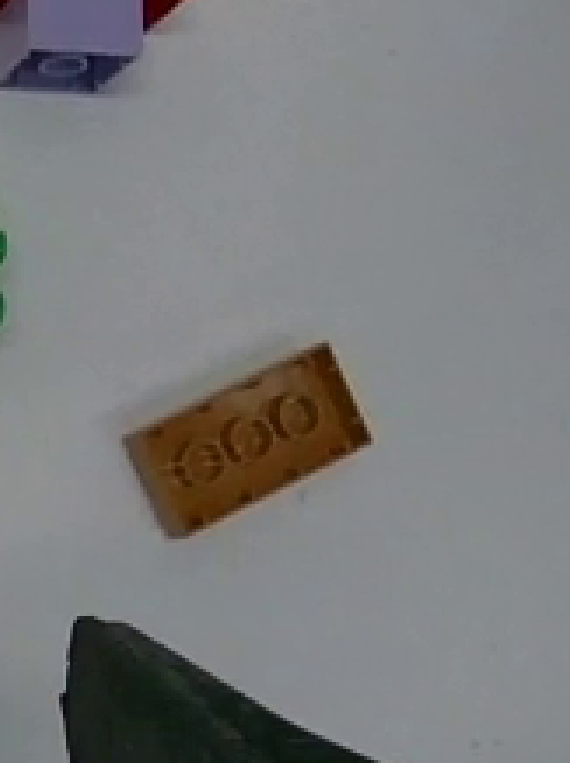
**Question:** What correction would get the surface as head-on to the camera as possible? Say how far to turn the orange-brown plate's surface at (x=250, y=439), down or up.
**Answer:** turn it down by 6°

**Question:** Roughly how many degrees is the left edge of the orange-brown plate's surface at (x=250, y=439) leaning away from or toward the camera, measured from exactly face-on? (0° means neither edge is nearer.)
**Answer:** toward by 29°

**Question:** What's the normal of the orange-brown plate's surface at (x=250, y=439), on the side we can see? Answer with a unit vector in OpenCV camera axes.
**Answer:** (0.51, -0.13, -0.85)

